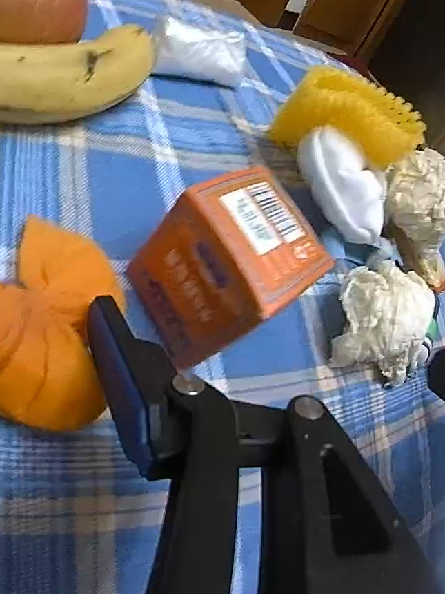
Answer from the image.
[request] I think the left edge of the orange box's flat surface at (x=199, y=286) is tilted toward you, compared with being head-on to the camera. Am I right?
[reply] Nope
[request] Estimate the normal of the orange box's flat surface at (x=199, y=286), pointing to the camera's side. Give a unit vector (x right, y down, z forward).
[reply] x=-0.64, y=0.28, z=-0.71
